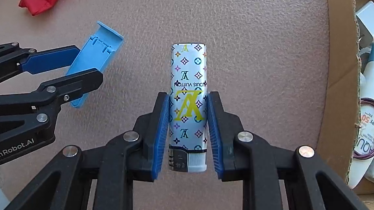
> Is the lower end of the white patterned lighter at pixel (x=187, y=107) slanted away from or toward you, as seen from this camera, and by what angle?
3 deg toward me
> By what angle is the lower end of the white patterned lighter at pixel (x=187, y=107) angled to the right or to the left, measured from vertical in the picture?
1 deg to the right
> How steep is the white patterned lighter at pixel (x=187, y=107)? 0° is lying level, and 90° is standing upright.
6 deg
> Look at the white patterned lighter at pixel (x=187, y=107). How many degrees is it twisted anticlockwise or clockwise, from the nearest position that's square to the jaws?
1 deg anticlockwise
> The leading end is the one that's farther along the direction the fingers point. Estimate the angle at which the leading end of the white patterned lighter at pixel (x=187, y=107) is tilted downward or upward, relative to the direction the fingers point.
55 deg upward
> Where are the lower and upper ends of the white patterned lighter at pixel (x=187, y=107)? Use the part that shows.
(x=189, y=172) and (x=186, y=43)
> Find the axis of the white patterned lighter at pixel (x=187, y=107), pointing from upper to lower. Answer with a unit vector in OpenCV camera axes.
x=0.02, y=1.00, z=-0.06
